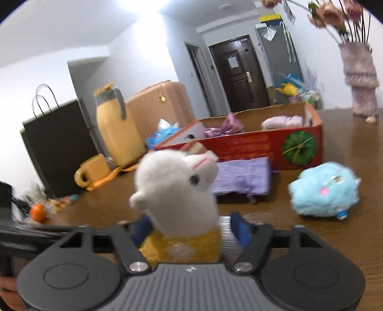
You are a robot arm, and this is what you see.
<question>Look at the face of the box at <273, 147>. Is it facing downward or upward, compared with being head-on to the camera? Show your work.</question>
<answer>Normal (right, down, forward): (-0.43, 0.40, -0.81)
Result: down</answer>
